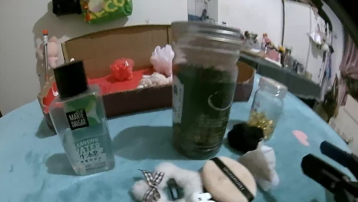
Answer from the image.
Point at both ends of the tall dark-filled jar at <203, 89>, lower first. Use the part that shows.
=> <195, 159> and <204, 21>
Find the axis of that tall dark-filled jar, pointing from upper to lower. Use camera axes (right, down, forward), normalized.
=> (-0.02, 0.92, 0.38)
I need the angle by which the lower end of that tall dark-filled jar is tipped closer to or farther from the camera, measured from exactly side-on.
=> farther from the camera by 22°
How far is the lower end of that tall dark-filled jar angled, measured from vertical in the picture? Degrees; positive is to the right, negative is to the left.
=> -4
